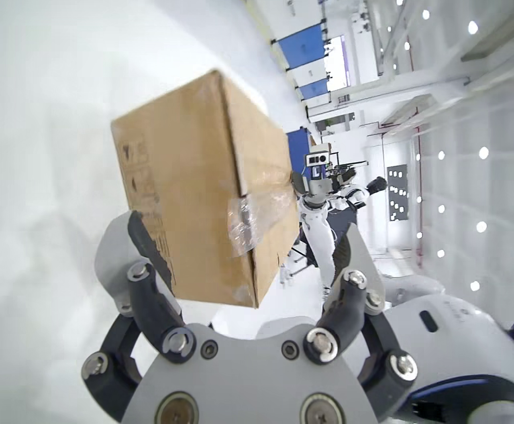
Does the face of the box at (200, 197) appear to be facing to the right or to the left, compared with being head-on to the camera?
to the left
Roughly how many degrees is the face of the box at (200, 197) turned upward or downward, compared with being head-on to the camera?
downward by 6°
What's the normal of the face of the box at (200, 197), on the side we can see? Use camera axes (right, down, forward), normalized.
x=-0.34, y=0.15, z=-0.93
